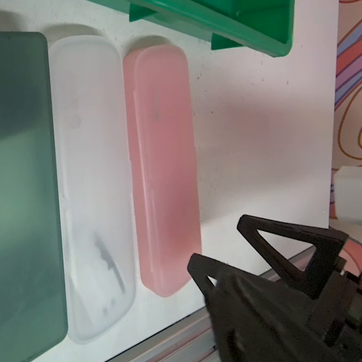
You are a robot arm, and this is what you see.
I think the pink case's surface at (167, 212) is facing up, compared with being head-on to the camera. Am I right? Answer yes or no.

No.

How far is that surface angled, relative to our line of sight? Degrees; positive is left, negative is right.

-54

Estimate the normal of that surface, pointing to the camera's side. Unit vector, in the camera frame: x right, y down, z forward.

x=0.80, y=0.22, z=-0.55

